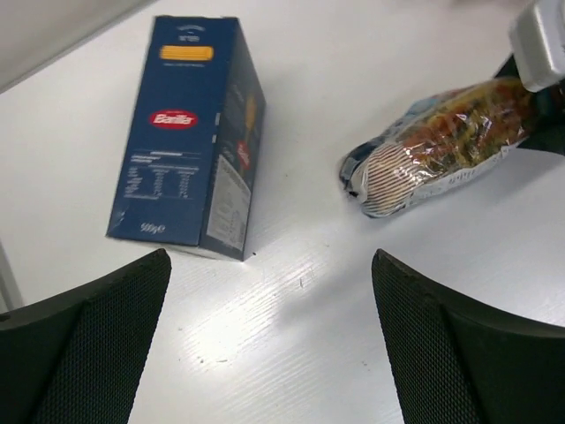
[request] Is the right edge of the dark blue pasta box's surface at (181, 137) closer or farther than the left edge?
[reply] Closer
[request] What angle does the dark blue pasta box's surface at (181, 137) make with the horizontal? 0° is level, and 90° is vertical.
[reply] 1 deg
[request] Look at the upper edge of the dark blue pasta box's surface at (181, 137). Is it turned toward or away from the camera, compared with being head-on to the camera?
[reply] Away from the camera
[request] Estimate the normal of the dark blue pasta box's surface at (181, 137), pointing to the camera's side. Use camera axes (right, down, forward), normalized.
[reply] x=-0.09, y=-0.21, z=-0.97
